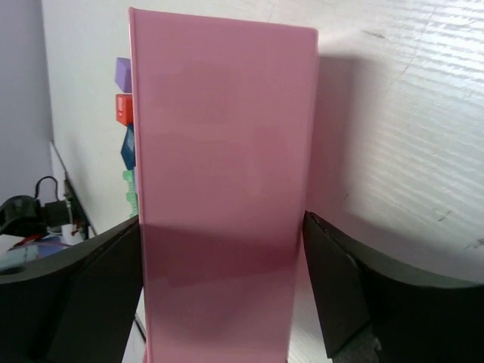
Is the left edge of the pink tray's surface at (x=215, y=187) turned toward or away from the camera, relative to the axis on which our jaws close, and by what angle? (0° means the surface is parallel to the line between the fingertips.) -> toward by 6 degrees
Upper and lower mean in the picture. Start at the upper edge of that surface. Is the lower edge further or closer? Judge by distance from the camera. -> further
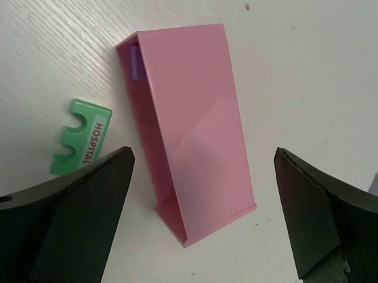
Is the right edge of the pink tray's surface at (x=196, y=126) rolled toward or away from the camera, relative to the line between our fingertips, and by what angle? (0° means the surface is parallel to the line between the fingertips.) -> away by 31 degrees
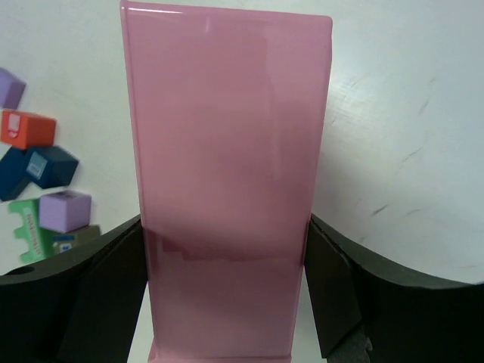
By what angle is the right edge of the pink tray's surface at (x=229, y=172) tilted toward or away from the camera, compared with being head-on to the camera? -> away by 1 degree
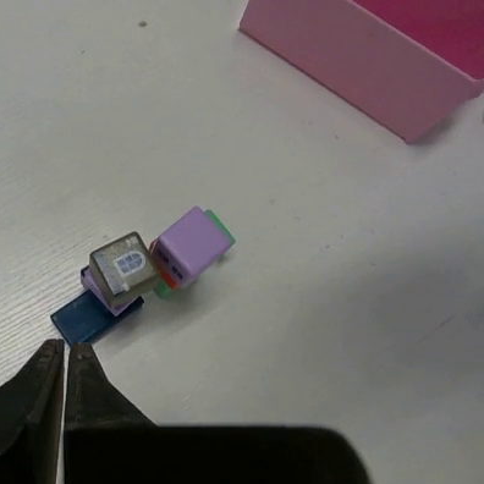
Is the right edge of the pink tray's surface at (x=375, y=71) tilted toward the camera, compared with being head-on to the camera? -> yes
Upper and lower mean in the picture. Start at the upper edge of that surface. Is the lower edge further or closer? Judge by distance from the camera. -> further
